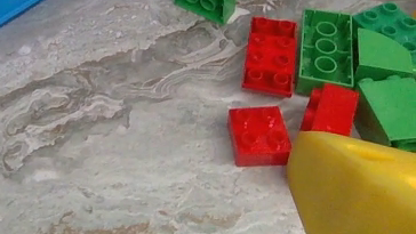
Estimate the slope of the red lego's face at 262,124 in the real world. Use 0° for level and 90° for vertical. 3°
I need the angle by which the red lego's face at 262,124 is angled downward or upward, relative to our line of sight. 26° up
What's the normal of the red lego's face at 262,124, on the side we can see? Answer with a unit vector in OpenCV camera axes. (0.01, -0.44, -0.90)
